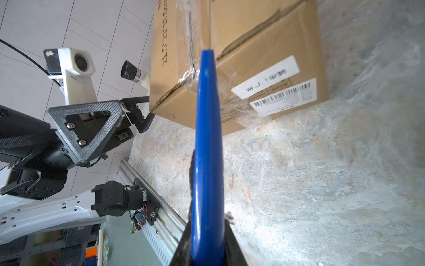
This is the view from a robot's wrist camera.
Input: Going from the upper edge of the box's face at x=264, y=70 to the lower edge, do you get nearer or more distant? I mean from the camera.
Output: More distant
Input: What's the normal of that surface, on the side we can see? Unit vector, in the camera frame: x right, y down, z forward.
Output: (0.03, 0.94, -0.34)
